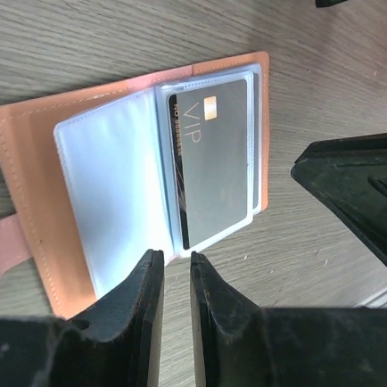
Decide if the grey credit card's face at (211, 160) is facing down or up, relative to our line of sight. down
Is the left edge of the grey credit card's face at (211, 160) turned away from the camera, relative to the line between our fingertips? no
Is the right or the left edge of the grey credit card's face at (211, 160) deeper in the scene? right
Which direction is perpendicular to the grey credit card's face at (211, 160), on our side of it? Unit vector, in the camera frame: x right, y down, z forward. [0.69, 0.24, -0.69]
